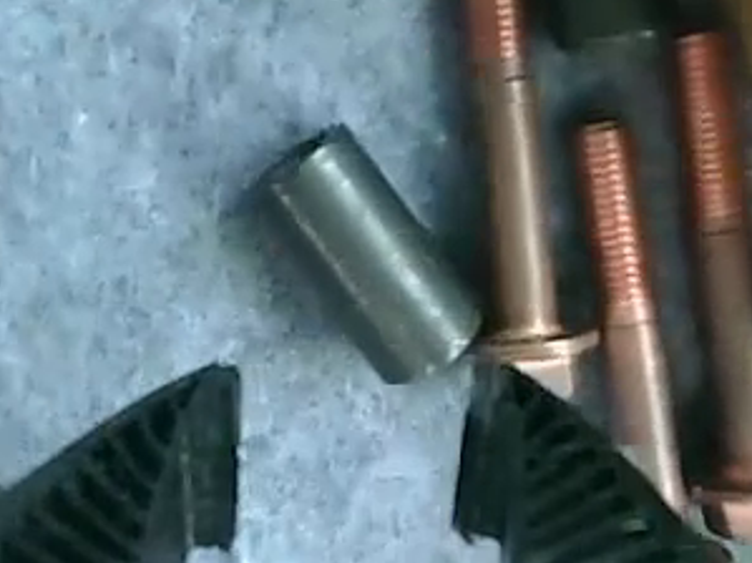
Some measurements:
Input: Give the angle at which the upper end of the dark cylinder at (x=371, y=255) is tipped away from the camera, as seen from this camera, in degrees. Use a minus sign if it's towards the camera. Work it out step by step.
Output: Ends: upper (x=297, y=146); lower (x=446, y=366)
Axis, lower to upper (right, down, forward): x=-0.55, y=-0.81, z=-0.21
Result: -11
